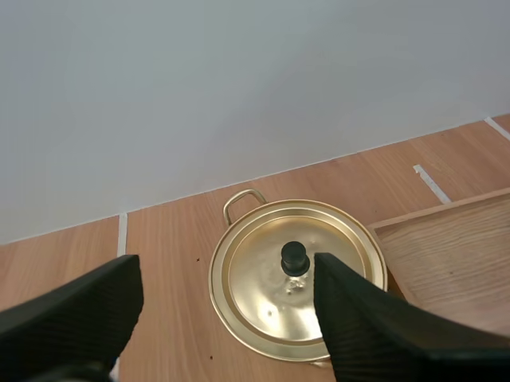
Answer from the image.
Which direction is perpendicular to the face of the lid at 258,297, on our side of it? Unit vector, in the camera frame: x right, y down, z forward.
[-0.13, -0.67, -0.73]

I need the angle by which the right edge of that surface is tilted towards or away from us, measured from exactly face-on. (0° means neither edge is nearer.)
8 degrees towards

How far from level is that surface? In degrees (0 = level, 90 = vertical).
1 degree

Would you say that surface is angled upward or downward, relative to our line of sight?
up

